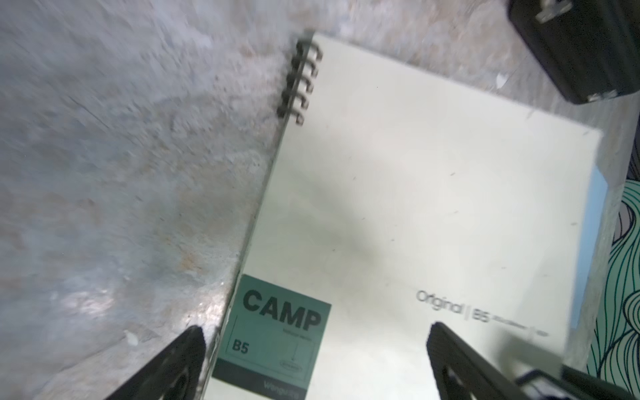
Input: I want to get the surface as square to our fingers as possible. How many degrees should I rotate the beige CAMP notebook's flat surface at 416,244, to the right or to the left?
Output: Turn it left by 2 deg.
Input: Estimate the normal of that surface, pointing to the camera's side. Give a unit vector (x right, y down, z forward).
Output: x=0.05, y=-0.07, z=-1.00
